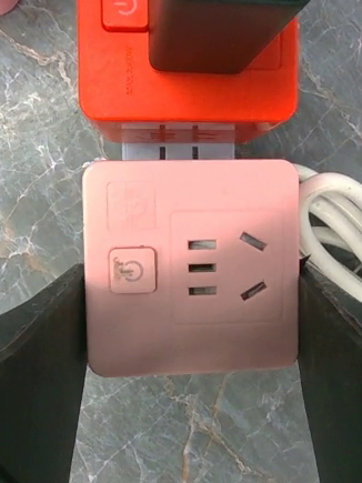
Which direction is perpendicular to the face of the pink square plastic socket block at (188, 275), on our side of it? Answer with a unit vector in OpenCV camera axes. (0.03, 0.12, -0.99)
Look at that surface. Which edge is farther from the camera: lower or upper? the lower edge
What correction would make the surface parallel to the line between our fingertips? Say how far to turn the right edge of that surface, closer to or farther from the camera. turn it closer to the camera by 4°
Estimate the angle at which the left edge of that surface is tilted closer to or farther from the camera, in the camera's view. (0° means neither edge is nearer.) closer to the camera by 3°
